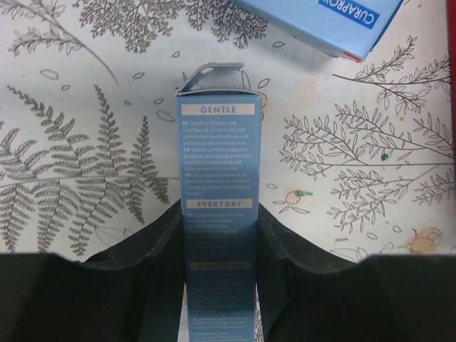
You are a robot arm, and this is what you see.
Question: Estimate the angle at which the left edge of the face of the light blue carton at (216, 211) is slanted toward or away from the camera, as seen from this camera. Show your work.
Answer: Normal (right, down, forward): (0.03, 0.28, -0.96)
Result: 0°

